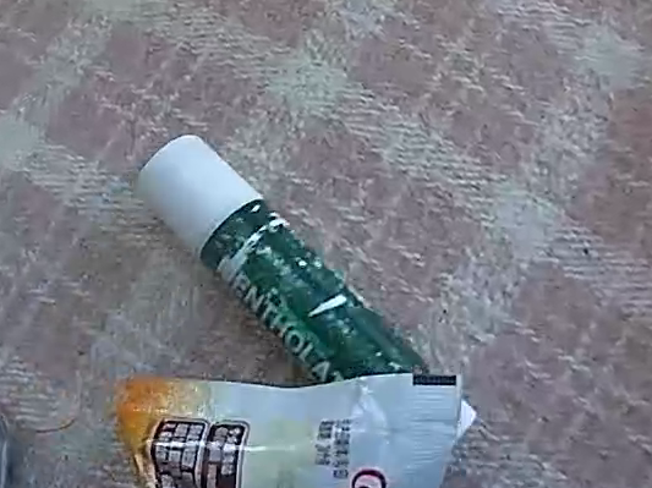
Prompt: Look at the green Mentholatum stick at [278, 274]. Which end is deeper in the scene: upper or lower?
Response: The upper end

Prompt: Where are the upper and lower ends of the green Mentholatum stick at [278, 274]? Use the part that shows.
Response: [157, 151] and [398, 398]

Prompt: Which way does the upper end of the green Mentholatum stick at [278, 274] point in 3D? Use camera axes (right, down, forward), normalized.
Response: (-0.68, -0.67, 0.29)

